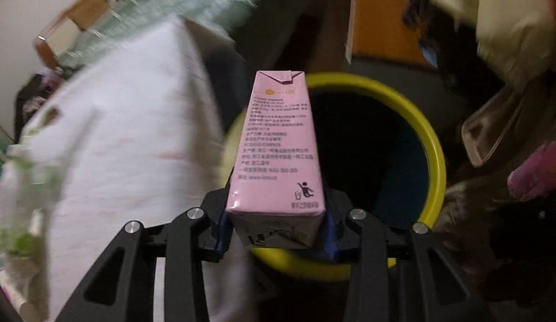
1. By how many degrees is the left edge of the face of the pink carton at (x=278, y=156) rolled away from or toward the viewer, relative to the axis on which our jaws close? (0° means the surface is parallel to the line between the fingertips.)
1° away from the viewer
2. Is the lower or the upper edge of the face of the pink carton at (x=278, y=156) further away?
The upper edge
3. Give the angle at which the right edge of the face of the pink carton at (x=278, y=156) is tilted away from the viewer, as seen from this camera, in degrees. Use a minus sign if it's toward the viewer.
-1
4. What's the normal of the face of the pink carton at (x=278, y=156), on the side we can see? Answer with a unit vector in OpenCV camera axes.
[-0.01, -0.64, -0.77]
